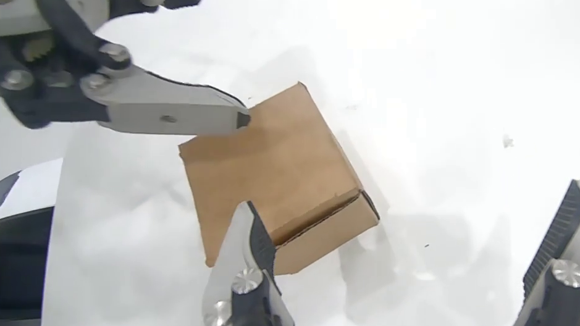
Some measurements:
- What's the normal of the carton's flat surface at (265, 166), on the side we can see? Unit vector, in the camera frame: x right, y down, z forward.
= (-0.41, -0.40, -0.82)
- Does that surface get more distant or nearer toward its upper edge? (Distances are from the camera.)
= More distant.
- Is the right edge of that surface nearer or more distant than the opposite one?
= Nearer.
